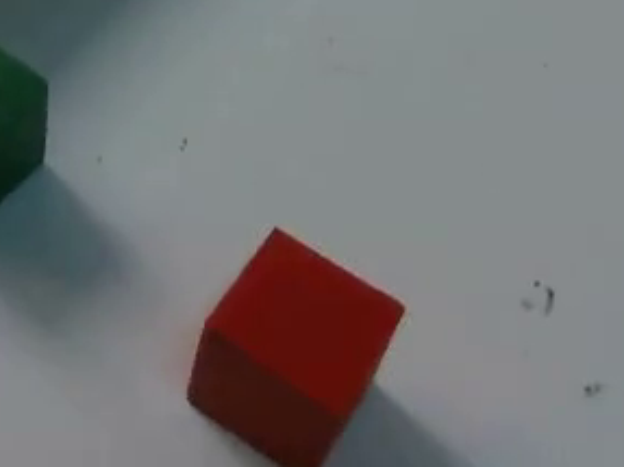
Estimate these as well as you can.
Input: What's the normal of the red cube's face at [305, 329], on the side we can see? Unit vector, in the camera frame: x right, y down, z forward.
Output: [0.21, -0.55, -0.81]
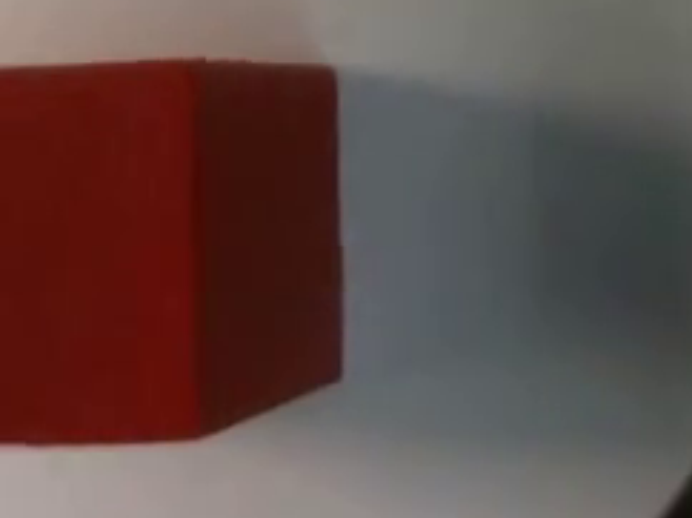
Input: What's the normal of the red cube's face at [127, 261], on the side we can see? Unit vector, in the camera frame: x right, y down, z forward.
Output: [-0.34, 0.07, -0.94]
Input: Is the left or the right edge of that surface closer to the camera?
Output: The right edge
